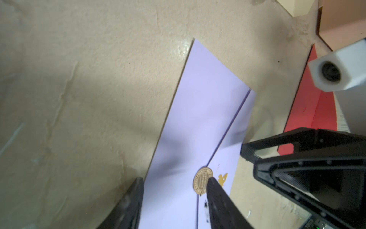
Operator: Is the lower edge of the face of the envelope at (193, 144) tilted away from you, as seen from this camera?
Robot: yes
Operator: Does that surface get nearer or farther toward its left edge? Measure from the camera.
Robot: nearer
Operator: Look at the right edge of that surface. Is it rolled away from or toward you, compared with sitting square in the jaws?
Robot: away
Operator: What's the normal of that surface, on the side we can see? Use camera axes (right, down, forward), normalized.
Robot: [0.54, 0.10, -0.84]
